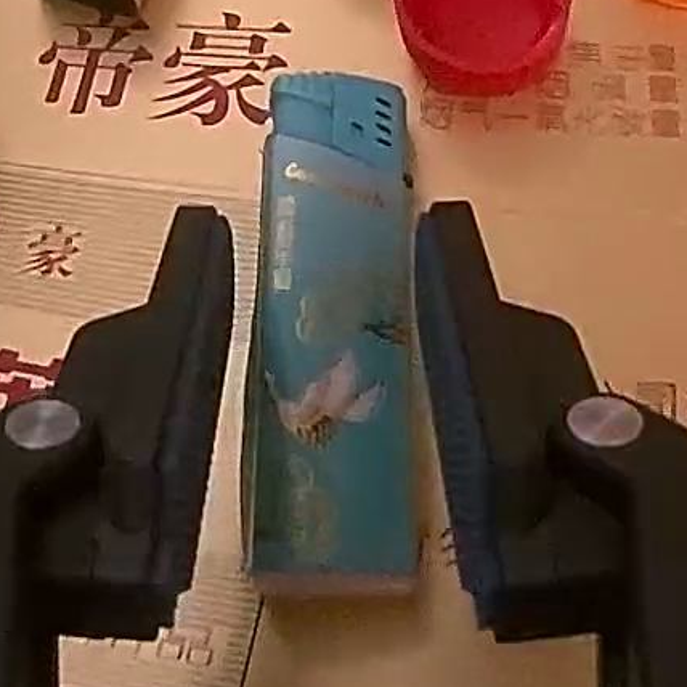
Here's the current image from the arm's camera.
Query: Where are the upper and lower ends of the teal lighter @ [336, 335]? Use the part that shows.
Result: [342, 73] and [329, 594]
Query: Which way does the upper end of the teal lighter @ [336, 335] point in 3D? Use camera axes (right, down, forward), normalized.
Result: [0.02, -0.94, 0.34]
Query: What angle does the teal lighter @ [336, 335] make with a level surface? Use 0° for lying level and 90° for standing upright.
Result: 6°
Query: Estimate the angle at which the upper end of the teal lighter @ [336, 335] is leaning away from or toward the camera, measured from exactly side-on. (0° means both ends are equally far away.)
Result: away by 22°
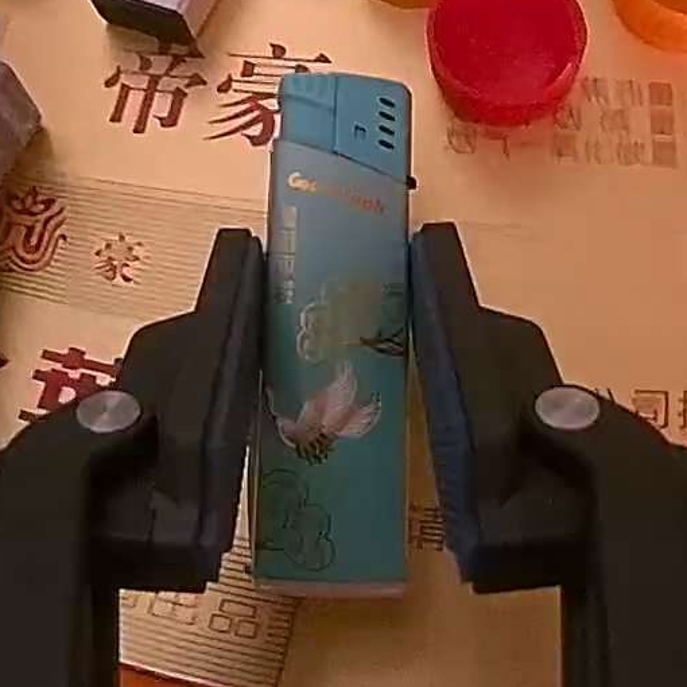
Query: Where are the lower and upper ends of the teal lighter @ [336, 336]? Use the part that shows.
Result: [325, 593] and [346, 74]
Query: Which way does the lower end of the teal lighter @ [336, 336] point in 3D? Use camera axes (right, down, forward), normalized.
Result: [-0.04, 0.99, -0.15]
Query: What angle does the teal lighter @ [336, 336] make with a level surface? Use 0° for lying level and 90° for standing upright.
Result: 2°
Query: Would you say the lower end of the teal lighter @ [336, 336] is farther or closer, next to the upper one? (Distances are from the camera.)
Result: closer
